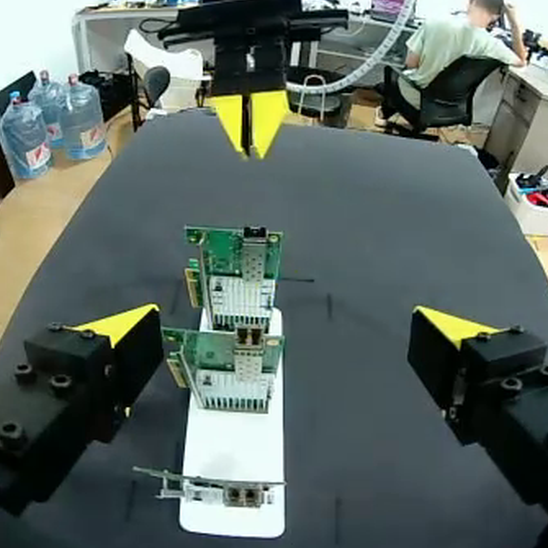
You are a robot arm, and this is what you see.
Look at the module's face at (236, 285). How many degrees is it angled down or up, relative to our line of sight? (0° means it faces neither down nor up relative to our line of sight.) down by 51 deg
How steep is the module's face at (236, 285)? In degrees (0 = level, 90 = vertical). 87 deg
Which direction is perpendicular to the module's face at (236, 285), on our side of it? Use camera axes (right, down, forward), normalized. [0.01, 0.75, -0.66]
